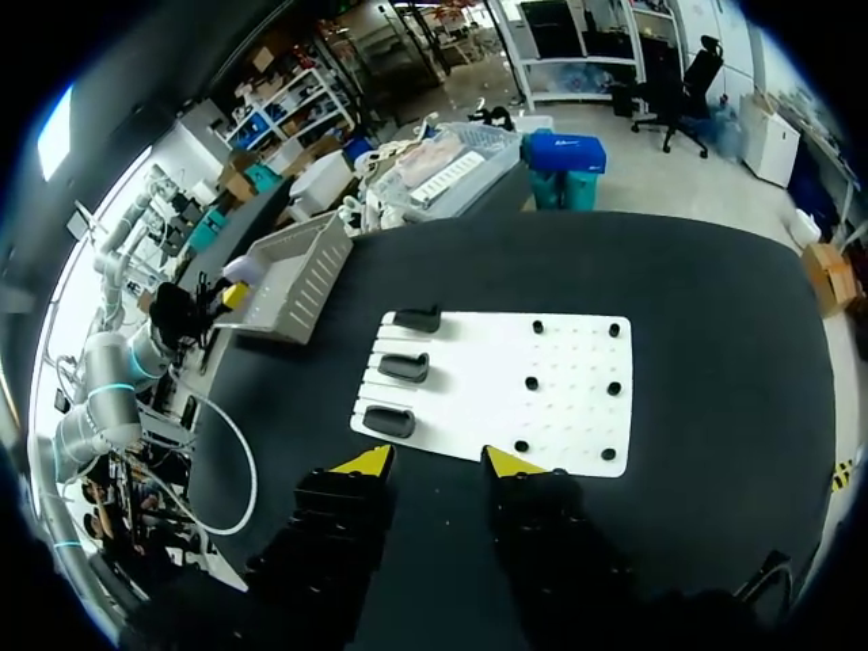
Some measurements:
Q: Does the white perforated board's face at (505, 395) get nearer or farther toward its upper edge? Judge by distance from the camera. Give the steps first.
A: Normal (right, down, forward): [-0.39, -0.47, -0.79]
Result: Farther.
